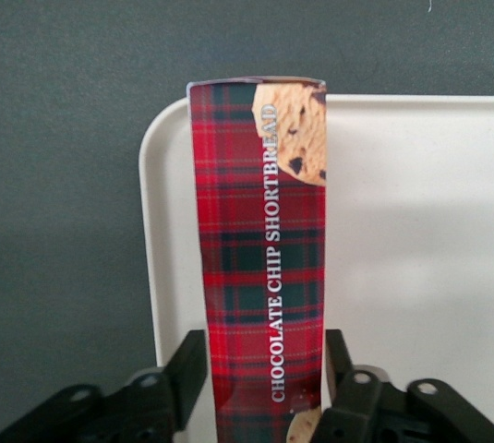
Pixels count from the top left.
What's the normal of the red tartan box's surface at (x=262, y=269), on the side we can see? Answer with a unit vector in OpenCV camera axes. x=-0.06, y=0.18, z=-0.98
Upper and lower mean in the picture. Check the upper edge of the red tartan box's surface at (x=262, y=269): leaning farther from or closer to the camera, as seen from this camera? closer to the camera
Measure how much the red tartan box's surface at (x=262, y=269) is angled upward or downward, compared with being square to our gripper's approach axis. downward by 2°
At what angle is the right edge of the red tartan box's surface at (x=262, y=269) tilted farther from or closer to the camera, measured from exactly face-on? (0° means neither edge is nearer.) closer to the camera by 1°
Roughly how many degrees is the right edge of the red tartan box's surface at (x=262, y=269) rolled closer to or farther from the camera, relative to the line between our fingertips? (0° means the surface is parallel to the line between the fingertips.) farther from the camera by 3°
